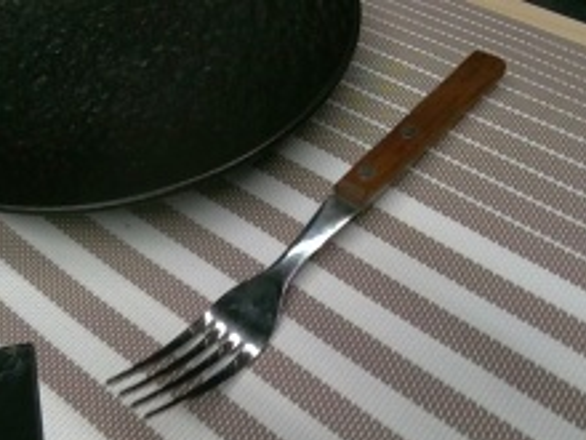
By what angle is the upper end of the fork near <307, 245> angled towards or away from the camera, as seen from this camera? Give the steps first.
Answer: Ends: upper <491, 51>; lower <143, 417>
Axis, lower to upper (right, down, forward): x=0.65, y=-0.66, z=0.39
Result: 26 degrees away from the camera
